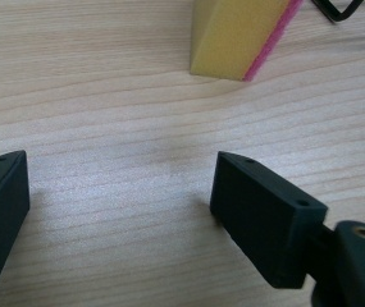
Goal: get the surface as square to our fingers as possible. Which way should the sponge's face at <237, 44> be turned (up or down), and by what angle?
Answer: turn it 43 degrees up
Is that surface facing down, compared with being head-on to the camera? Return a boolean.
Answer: true
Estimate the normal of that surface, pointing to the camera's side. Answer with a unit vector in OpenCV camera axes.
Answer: [-0.06, 0.85, -0.52]
